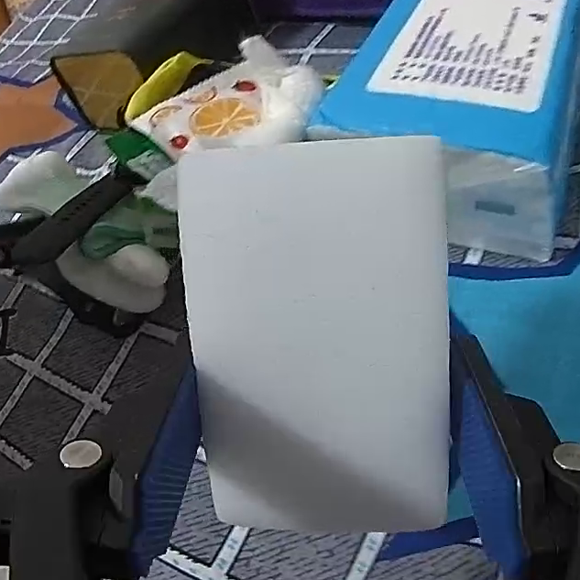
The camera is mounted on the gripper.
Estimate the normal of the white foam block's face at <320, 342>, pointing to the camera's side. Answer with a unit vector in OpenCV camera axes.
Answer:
[-0.21, 0.10, -0.97]
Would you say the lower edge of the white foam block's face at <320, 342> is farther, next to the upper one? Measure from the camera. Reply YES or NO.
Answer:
YES
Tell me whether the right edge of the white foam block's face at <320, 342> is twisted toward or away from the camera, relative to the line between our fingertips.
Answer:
toward
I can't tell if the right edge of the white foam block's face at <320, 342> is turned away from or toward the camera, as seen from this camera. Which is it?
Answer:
toward
